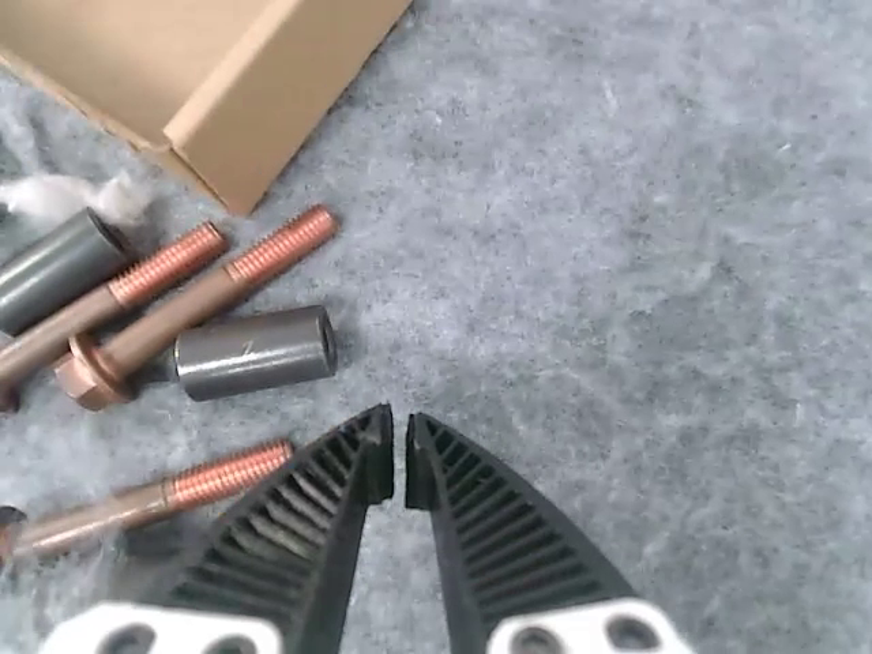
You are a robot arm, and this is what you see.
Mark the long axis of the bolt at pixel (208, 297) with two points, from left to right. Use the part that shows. (64, 390) and (333, 217)
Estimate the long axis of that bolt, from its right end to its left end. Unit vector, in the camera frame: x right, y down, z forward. [-0.81, 0.57, -0.13]
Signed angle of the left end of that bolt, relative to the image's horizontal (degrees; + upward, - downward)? -33
